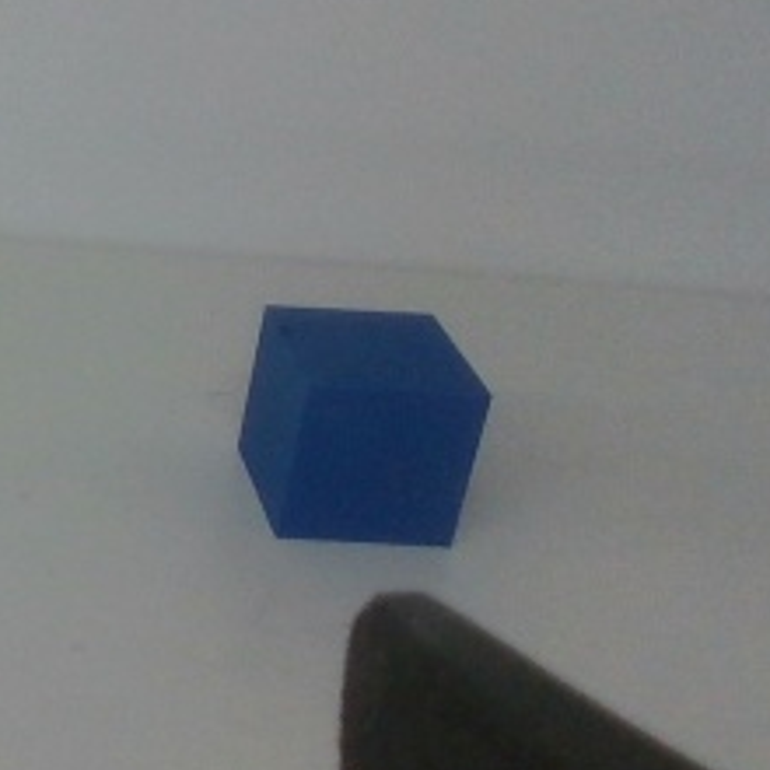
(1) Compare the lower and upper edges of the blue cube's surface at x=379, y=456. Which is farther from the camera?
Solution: Lower
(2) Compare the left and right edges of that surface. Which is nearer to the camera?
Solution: Left
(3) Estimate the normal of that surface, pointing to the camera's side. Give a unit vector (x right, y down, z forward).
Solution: x=0.20, y=0.54, z=-0.82
